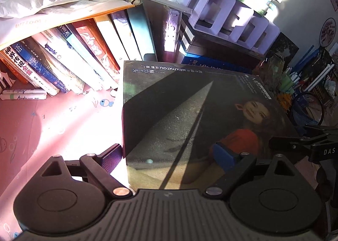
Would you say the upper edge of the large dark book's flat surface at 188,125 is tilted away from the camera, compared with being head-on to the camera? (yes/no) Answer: Yes
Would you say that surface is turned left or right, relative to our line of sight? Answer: Right
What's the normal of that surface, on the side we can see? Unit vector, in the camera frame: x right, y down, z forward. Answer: [0.23, -0.54, -0.81]
